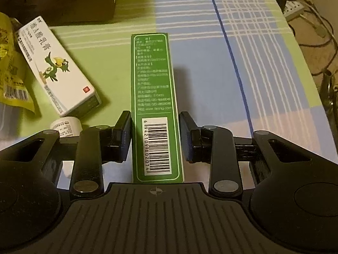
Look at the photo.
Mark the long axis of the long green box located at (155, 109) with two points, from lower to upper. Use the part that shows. (160, 184) and (150, 33)
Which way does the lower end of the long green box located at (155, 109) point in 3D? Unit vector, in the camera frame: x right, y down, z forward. (0.08, 0.96, -0.27)
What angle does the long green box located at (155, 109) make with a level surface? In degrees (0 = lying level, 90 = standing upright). 2 degrees.
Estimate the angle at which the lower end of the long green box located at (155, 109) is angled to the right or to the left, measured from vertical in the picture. 4 degrees to the right.
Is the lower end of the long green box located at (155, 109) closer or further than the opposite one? Closer.
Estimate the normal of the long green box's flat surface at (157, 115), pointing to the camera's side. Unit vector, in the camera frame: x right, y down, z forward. (0.04, -0.27, -0.96)
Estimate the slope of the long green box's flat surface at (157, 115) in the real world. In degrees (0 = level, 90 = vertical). 1 degree.
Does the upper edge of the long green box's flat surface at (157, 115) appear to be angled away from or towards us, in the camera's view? Away from us.
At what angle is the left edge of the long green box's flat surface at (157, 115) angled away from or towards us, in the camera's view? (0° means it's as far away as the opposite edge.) 0 degrees.
